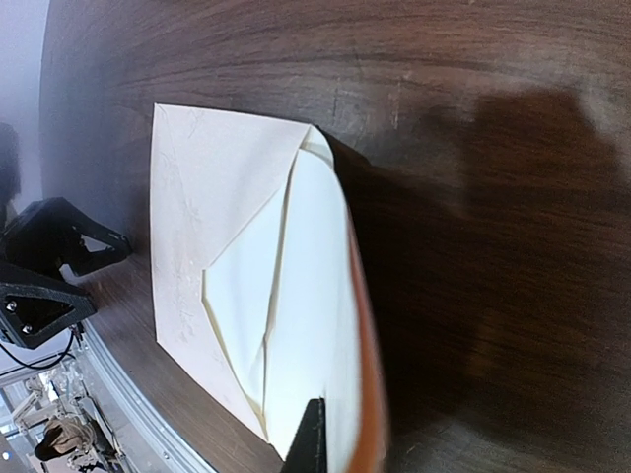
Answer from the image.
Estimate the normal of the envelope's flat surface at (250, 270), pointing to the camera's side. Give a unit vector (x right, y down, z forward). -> x=-0.64, y=0.19, z=-0.75
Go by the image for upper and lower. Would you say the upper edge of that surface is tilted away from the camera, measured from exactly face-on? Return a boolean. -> false
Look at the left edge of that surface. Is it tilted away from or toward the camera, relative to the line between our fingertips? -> away
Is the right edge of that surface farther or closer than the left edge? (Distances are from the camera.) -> closer
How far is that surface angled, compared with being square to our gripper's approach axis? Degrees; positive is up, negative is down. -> 11
